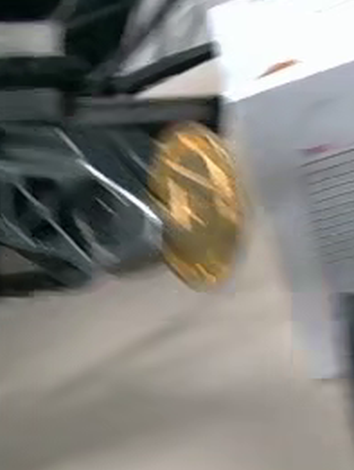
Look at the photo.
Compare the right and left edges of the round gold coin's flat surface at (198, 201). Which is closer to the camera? right
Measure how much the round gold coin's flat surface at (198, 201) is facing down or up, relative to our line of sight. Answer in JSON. {"direction": "up", "degrees": 7}
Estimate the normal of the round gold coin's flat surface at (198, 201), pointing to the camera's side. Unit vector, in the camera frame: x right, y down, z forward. (-0.53, -0.06, -0.85)
